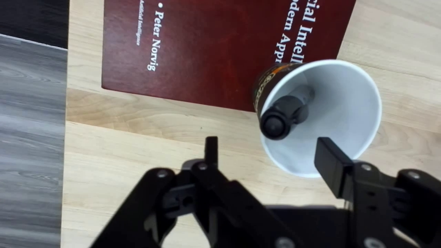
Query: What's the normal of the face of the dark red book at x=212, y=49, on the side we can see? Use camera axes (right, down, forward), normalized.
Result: x=0.07, y=0.35, z=-0.93
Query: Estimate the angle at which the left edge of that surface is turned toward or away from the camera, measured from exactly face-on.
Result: 2° toward the camera
